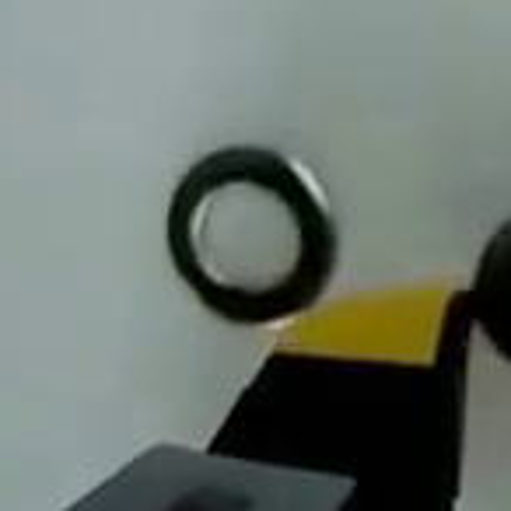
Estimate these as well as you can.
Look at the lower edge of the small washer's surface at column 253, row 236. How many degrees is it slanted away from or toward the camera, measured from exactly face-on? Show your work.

Normal (right, down, forward): x=-0.31, y=0.12, z=-0.94
Result: away from the camera by 6°

